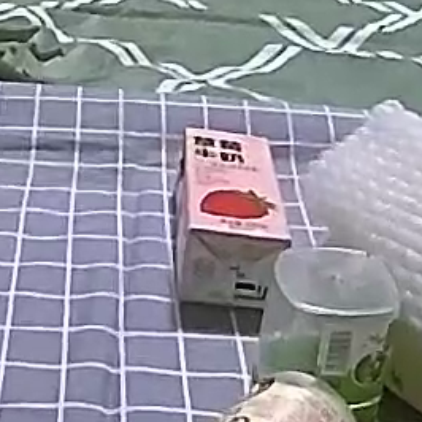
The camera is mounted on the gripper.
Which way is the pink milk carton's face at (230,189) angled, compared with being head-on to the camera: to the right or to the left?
To the right.

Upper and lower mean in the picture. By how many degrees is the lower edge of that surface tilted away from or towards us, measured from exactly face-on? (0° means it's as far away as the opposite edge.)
Towards us by 64°.

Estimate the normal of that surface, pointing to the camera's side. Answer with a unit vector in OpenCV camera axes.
[0.14, -0.88, -0.45]

